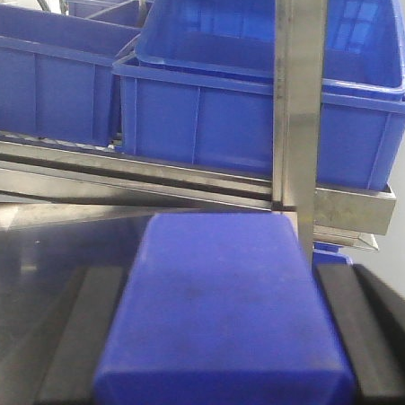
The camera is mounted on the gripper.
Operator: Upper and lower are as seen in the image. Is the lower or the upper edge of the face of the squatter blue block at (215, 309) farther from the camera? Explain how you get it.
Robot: Normal (right, down, forward): [-0.05, -0.89, -0.46]
Result: upper
